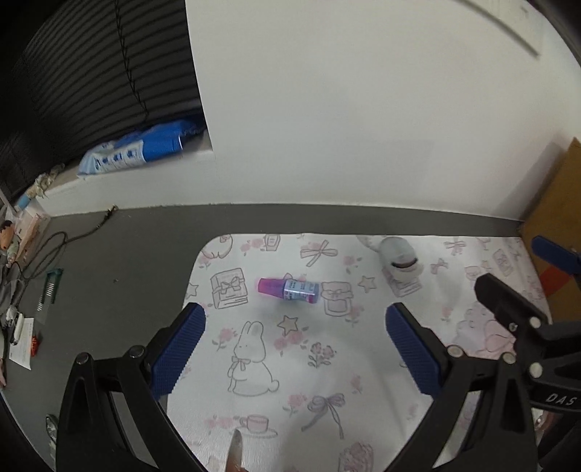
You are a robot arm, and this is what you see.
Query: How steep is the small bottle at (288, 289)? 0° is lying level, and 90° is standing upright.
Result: 10°
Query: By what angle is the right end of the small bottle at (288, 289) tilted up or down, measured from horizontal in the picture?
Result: 8° down
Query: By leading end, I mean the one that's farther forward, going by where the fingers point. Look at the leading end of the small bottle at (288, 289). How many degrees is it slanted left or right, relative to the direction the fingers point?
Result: 72° left
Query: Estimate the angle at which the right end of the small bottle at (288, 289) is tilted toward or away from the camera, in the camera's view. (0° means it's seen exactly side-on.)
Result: 18° toward
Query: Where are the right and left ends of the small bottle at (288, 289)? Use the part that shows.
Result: (319, 293) and (258, 284)
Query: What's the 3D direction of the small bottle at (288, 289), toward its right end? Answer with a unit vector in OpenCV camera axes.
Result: [0.95, 0.07, -0.31]
